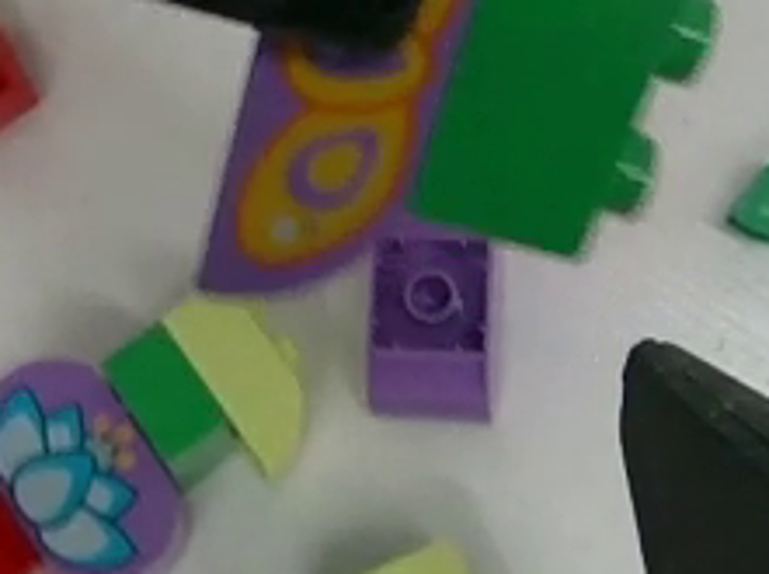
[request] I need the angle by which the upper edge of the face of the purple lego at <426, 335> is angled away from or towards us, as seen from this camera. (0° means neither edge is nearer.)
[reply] 6 degrees away
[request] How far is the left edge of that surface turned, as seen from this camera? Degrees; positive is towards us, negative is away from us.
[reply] -6
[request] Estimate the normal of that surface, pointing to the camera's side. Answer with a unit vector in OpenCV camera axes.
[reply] x=-0.14, y=-0.14, z=-0.98
